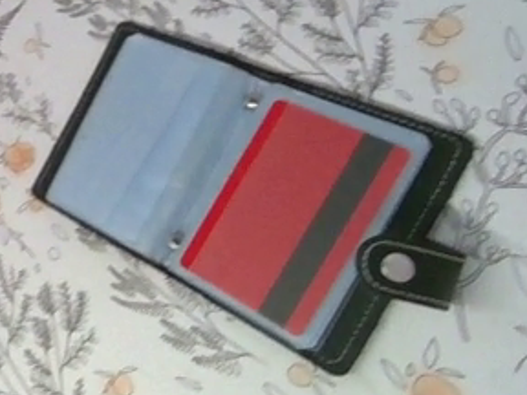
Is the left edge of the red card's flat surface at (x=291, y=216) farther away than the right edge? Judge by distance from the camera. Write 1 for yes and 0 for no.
1
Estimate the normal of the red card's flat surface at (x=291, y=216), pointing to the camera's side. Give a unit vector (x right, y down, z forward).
(-0.25, -0.21, -0.95)
